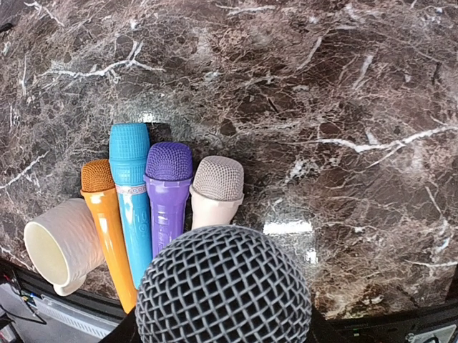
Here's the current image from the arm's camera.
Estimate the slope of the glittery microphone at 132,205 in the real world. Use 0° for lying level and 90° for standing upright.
5 degrees
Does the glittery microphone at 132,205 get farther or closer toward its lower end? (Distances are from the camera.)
farther
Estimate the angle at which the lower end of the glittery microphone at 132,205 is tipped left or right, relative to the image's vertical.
7 degrees right
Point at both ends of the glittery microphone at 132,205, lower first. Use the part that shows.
145,285 and 127,123
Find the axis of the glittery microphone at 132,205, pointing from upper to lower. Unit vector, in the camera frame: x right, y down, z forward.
(-0.03, 0.96, 0.28)
